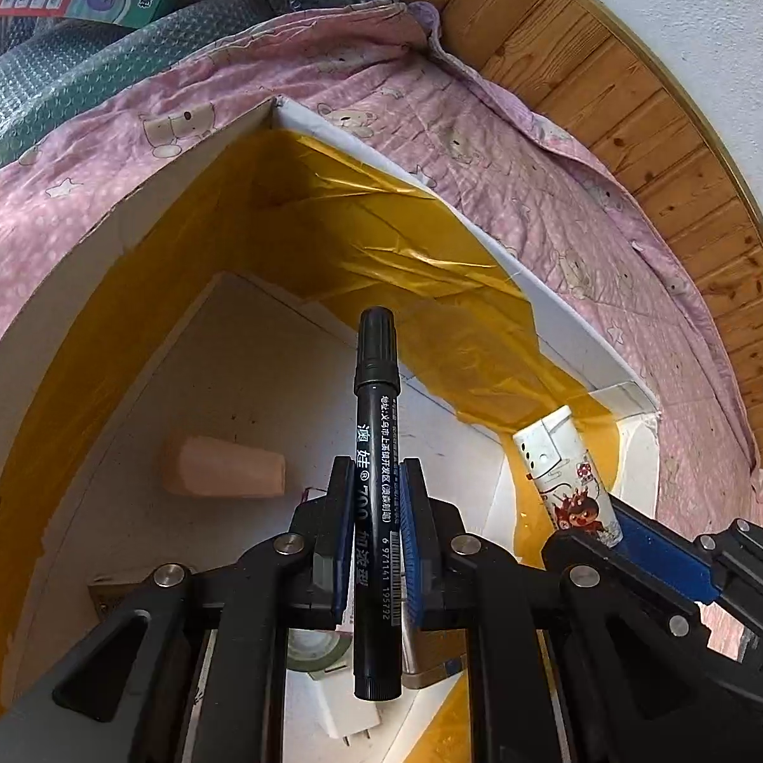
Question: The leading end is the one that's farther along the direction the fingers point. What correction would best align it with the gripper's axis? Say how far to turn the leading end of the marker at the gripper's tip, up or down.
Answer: Turn it 45° down.

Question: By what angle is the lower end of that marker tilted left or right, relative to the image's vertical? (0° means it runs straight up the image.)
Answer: 0°.

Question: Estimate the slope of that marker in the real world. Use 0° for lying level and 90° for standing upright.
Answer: 12°.

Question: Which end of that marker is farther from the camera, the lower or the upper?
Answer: Upper.

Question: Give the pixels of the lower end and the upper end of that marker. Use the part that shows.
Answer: (378, 701) and (376, 306)

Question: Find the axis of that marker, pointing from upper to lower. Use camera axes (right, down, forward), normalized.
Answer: (0.01, 0.88, -0.47)

